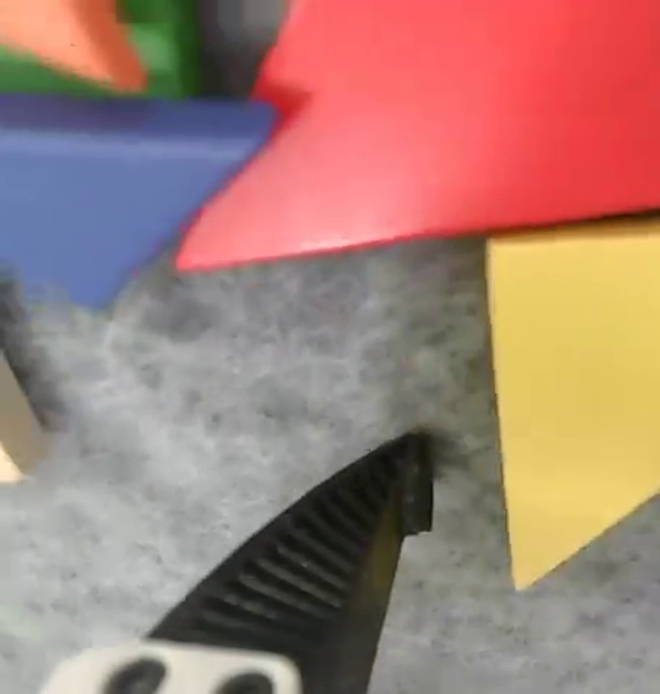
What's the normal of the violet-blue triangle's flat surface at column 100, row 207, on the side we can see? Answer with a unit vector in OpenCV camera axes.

x=-0.10, y=0.80, z=-0.59

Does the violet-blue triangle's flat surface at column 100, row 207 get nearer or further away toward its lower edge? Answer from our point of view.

Further away.

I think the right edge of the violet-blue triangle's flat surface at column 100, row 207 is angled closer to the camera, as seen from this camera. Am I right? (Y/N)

Y

